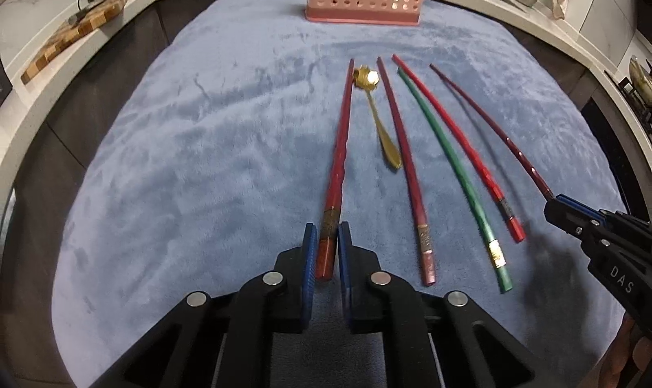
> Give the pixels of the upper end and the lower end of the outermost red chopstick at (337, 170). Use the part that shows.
(352, 59) and (321, 280)
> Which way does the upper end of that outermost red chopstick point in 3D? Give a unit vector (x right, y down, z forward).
[0.13, -0.83, 0.55]
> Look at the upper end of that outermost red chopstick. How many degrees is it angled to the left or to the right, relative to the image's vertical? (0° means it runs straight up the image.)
8° to the right
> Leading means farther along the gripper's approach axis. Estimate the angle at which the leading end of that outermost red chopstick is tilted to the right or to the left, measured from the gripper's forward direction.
9° to the right
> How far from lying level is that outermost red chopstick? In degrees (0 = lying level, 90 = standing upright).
6°
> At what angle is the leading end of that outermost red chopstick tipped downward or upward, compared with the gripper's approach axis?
35° upward
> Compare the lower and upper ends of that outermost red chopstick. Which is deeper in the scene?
the upper end
